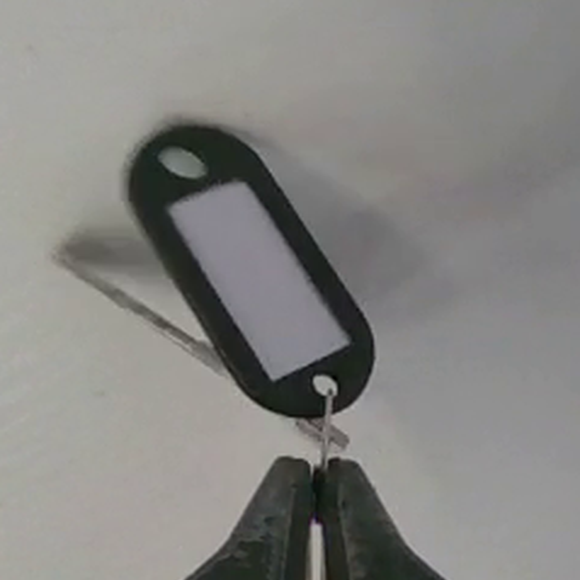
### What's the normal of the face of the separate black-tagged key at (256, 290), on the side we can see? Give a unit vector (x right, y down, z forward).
[0.12, -0.09, -0.99]

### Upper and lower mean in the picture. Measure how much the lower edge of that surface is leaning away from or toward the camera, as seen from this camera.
Toward by 5°

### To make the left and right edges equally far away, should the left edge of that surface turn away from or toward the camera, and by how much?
Turn it away from the camera by 5°

